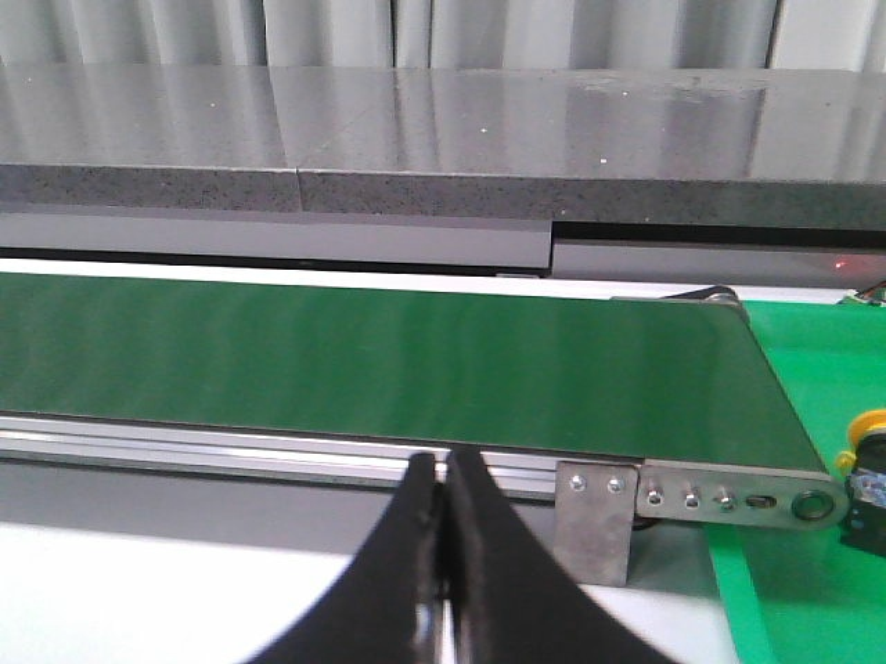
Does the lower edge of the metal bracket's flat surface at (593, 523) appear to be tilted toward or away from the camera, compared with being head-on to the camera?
away
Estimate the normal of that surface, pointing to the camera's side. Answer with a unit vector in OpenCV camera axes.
x=-0.15, y=0.47, z=-0.87
